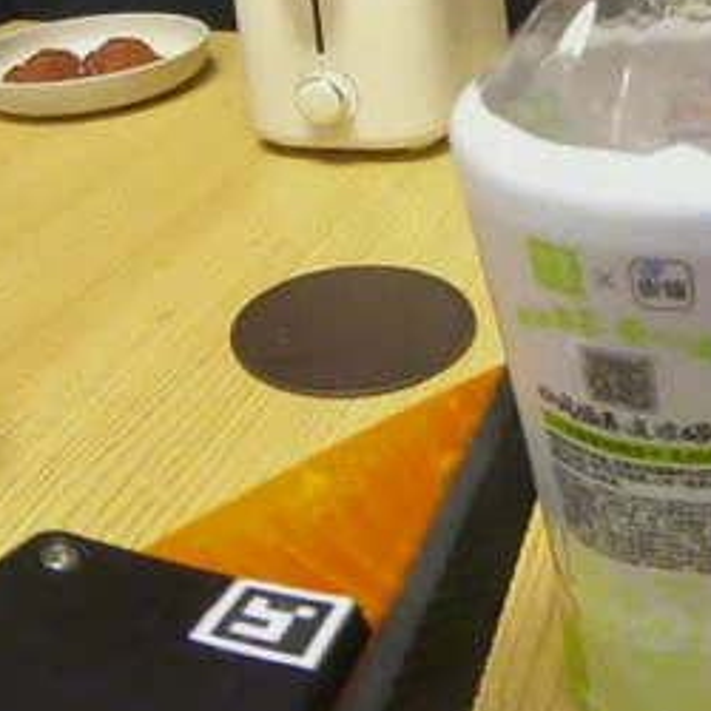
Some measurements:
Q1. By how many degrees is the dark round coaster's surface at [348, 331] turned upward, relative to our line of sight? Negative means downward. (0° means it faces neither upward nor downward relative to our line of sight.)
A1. 50

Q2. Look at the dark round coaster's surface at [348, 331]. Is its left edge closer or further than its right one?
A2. Further

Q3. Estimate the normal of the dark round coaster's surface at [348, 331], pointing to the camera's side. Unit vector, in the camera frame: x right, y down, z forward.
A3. [-0.18, -0.74, -0.65]

